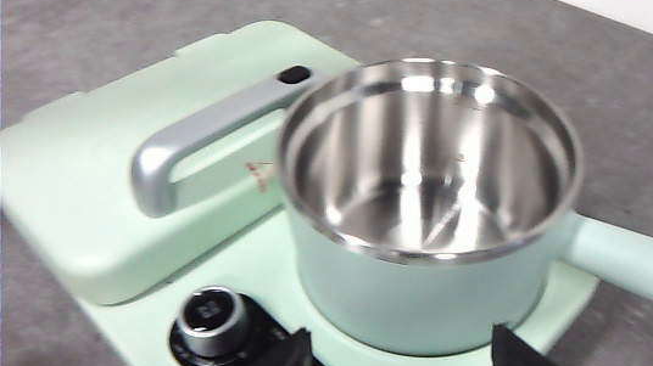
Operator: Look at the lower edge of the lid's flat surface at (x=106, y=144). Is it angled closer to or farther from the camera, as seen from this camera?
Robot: Closer
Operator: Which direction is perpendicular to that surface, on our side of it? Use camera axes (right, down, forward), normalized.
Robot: [-0.07, -0.73, -0.68]
